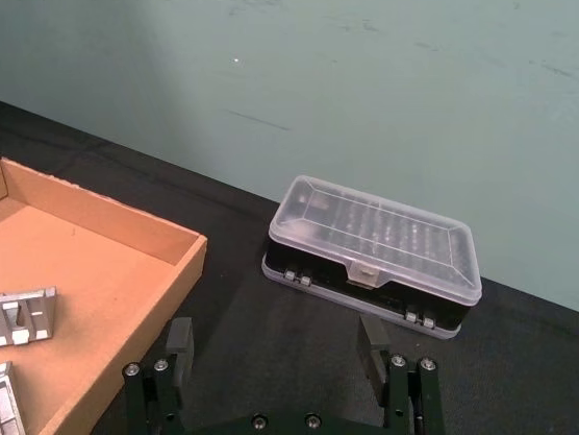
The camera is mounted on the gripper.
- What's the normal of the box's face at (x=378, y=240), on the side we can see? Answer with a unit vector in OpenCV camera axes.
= (0.19, -0.77, -0.61)
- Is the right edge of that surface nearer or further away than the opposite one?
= further away
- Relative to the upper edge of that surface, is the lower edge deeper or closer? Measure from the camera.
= closer
